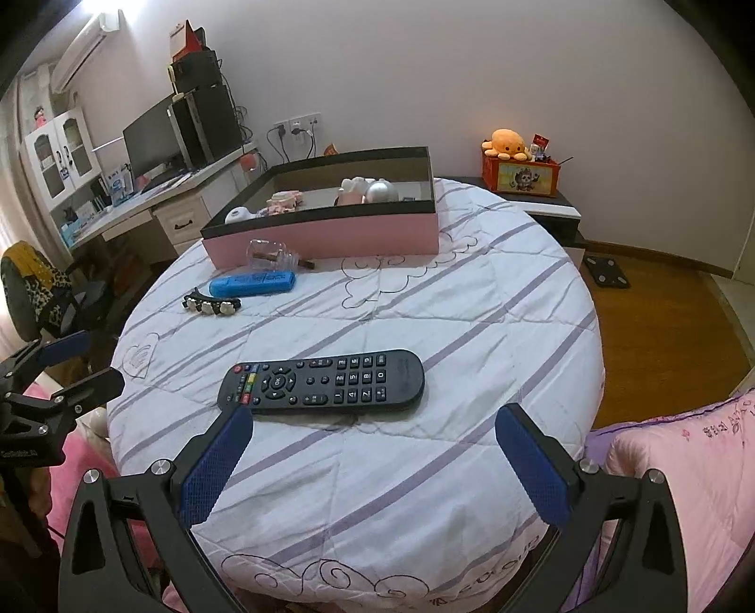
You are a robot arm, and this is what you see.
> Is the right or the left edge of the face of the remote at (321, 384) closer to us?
Right
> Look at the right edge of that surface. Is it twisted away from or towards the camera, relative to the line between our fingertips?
Towards
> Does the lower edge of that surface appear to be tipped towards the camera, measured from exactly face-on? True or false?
True
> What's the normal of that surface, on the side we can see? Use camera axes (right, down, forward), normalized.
(-0.18, -0.73, -0.66)
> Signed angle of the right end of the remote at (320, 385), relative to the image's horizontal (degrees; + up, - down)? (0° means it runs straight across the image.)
4
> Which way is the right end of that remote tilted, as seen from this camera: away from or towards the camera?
Towards
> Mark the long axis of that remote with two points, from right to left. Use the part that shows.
(424, 375) and (216, 389)
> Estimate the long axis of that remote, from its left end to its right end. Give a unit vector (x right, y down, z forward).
(0.99, -0.13, -0.11)
